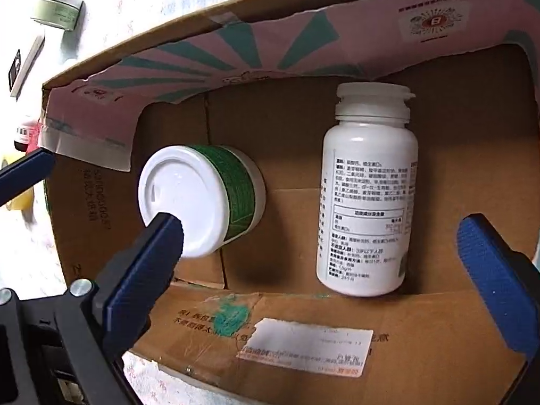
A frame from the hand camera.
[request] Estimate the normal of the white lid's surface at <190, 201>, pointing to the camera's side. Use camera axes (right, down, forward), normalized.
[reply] [-0.44, 0.17, -0.88]
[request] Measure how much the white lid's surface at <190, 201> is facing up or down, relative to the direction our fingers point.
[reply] 18 degrees up
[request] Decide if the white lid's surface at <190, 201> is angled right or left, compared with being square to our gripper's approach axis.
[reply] Left
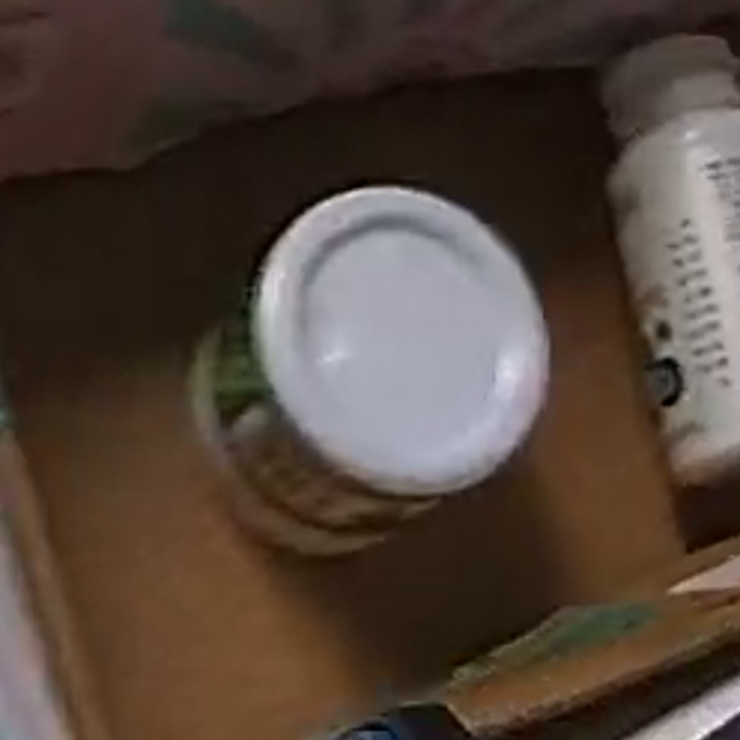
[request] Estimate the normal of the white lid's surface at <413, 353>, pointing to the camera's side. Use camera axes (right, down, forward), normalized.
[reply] [0.37, -0.35, -0.86]
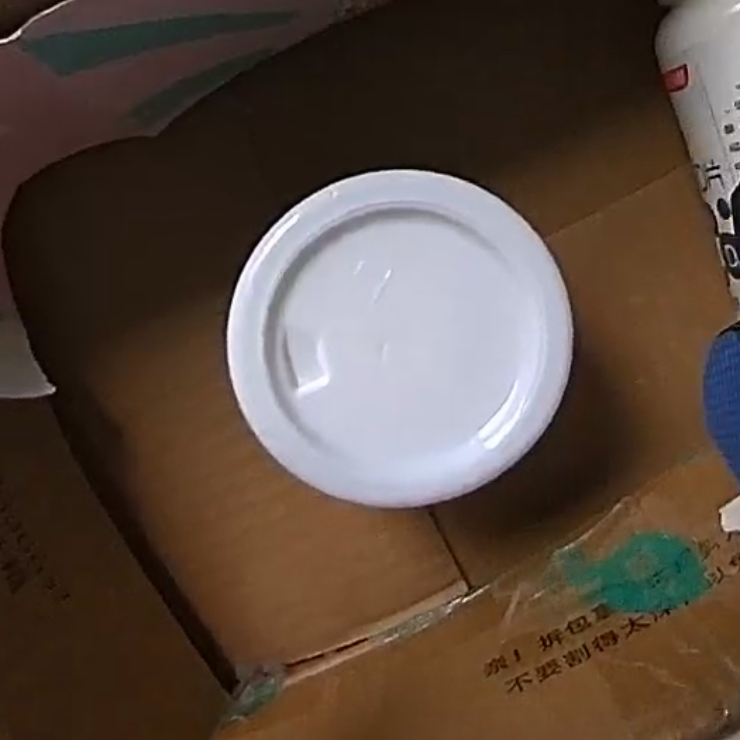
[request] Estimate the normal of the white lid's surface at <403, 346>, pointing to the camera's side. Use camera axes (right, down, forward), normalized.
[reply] [0.05, 0.12, -0.99]
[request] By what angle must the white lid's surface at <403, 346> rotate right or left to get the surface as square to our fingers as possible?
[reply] 0 degrees
